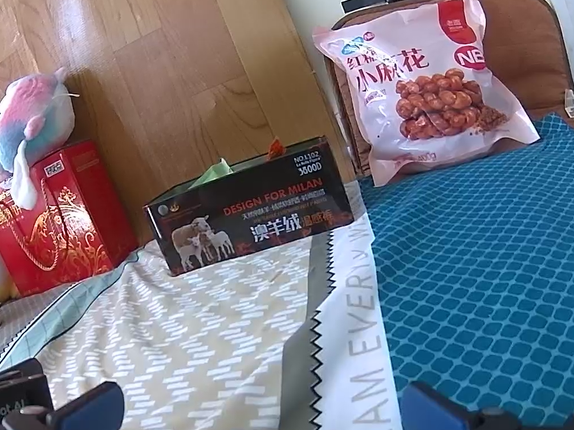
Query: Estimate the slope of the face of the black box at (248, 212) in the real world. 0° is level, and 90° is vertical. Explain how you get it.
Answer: Normal (right, down, forward): (-0.04, 0.25, -0.97)
Up: (-0.33, -0.89, -0.32)
Result: 84 degrees.
